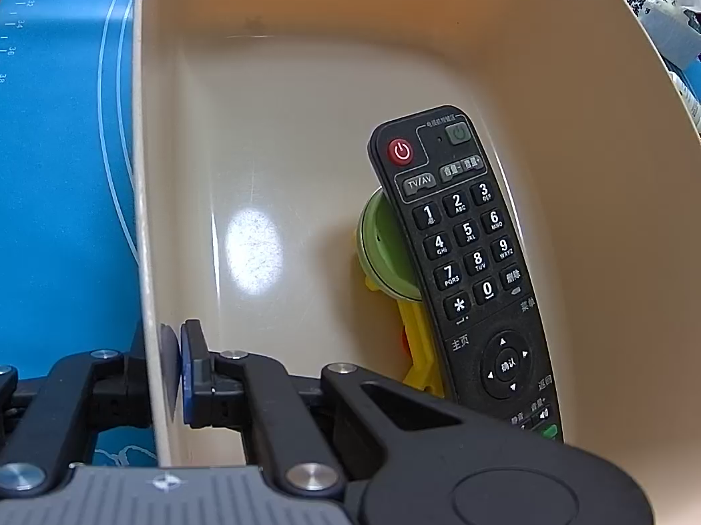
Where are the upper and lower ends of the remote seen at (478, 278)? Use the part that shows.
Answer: (412, 109) and (520, 454)
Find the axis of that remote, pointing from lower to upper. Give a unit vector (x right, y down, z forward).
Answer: [-0.34, -0.94, 0.01]
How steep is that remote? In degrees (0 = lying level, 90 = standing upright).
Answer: 10°
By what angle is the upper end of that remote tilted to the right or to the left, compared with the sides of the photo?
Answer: 17° left
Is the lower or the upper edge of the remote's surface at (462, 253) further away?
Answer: upper
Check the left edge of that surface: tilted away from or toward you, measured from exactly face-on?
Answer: toward
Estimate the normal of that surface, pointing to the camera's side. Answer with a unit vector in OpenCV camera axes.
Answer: [0.31, -0.11, -0.94]
